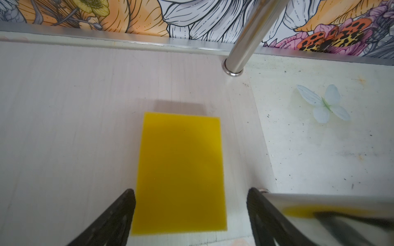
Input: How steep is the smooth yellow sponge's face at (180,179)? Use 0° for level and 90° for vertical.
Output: 1°
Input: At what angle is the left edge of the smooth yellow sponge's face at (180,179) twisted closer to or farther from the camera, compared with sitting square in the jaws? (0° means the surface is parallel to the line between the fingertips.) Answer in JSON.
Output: {"direction": "closer", "degrees": 8}
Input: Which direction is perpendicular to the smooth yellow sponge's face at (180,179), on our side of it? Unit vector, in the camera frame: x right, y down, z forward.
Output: [0.19, -0.33, -0.92]
